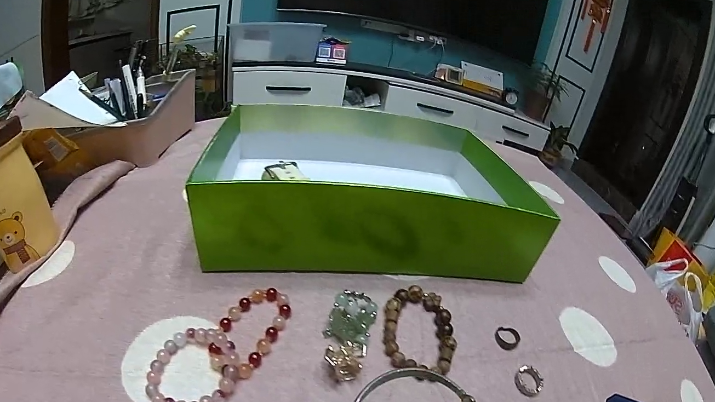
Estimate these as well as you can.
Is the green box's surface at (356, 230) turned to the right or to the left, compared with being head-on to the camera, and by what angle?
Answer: To the right by 9 deg
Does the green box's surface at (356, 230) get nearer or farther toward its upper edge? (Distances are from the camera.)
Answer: Nearer
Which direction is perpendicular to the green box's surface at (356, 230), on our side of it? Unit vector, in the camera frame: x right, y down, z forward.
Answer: x=0.13, y=0.51, z=-0.85
